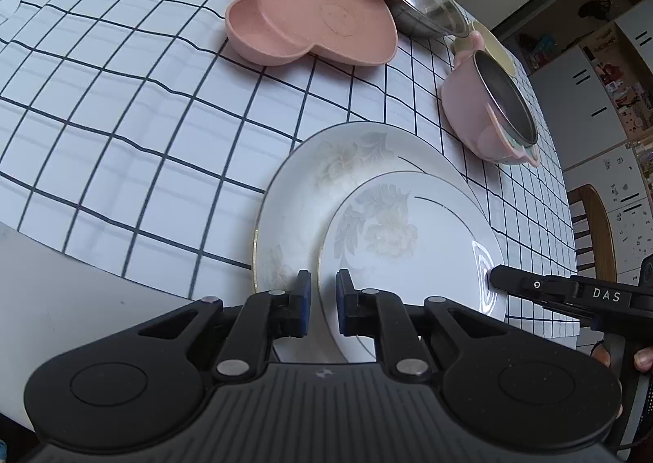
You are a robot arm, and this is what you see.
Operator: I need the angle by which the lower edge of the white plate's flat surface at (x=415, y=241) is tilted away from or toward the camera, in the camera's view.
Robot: 14 degrees toward
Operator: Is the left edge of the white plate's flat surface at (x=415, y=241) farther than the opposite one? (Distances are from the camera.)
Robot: Nope
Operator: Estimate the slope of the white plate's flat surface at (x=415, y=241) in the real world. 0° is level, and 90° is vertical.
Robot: 8 degrees
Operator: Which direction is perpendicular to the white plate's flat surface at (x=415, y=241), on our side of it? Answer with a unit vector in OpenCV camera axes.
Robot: x=0.35, y=-0.21, z=-0.91
